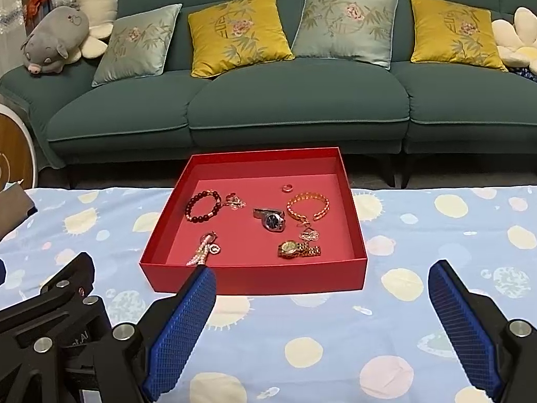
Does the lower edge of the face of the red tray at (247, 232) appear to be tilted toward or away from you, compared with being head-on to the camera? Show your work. Normal (right, down, forward): [-0.10, -0.79, -0.60]
Result: toward
